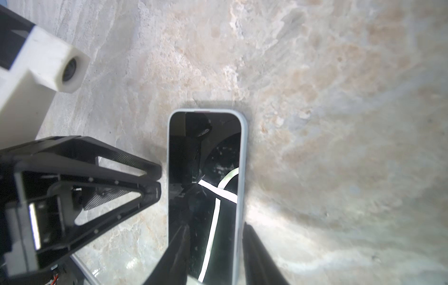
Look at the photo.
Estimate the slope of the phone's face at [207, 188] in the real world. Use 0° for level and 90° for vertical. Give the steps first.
Normal (right, down, forward): (-0.42, 0.10, -0.90)
Up: (-0.41, 0.08, -0.91)
Result: 1 degree.
